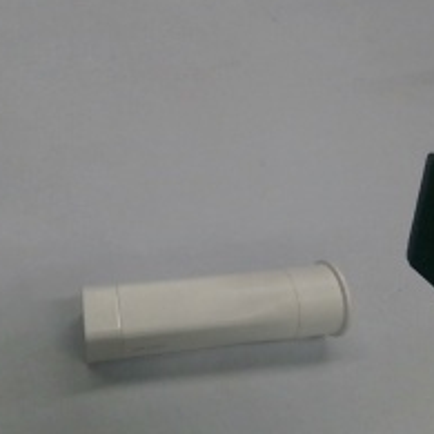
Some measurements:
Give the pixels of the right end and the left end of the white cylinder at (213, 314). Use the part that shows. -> (349, 296) and (82, 331)
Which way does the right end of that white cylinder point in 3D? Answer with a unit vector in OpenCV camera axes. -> (0.95, -0.09, 0.29)
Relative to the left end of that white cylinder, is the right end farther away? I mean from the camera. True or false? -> true
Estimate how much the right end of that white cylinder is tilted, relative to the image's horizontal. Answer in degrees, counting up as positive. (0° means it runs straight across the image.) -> 7
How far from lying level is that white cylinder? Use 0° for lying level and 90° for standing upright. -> 2 degrees
